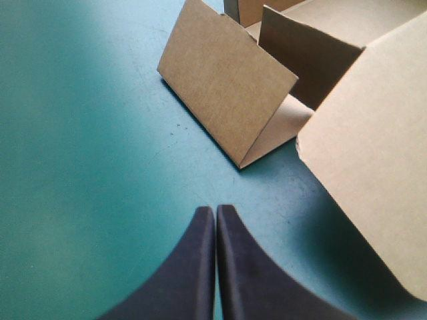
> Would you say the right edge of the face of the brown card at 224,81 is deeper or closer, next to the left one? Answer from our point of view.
closer
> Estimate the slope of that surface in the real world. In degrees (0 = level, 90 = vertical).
53°
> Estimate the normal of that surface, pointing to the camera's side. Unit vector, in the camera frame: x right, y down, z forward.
(-0.73, 0.09, -0.68)
